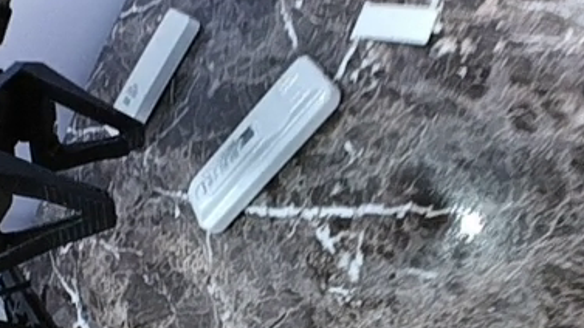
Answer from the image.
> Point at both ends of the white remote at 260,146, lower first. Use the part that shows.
194,220 and 327,73
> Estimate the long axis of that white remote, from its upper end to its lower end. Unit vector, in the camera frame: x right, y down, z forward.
[-0.66, 0.70, 0.26]
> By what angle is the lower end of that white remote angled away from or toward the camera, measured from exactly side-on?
away by 16 degrees
